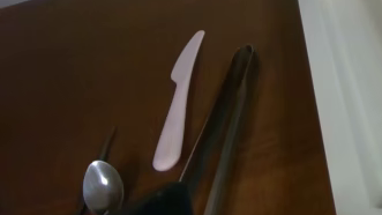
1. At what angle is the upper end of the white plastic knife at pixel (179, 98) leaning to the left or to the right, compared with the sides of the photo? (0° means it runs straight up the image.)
right by 11 deg
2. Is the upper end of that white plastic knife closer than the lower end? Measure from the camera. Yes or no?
no
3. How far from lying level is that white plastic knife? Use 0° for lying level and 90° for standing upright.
1 deg
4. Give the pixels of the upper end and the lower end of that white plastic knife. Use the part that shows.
(193, 28) and (164, 170)
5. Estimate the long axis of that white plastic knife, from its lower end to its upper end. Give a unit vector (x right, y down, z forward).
x=0.10, y=-0.73, z=0.68
